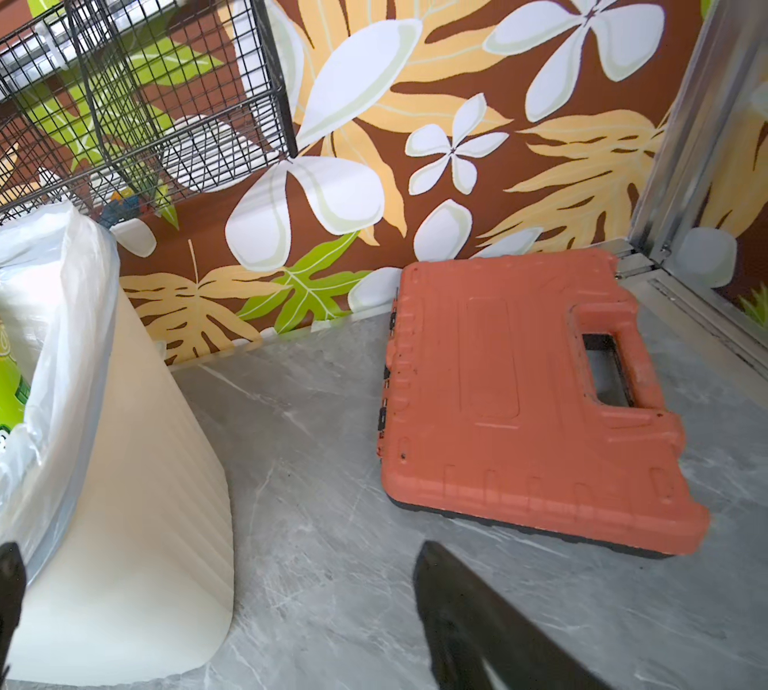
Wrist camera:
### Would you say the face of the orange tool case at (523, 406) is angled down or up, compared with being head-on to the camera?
up

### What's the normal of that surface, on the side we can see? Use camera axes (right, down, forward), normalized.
x=-0.08, y=-0.65, z=-0.75

